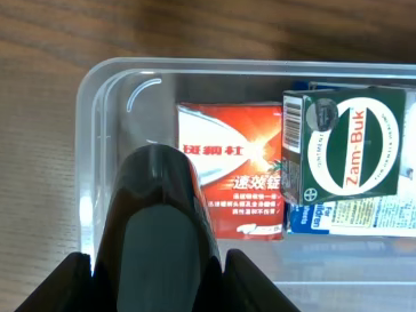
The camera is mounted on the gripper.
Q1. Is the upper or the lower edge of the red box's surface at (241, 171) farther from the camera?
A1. The lower edge

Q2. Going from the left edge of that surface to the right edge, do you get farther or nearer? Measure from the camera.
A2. Farther

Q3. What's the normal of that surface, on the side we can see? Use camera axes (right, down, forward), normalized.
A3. x=0.16, y=0.27, z=-0.95

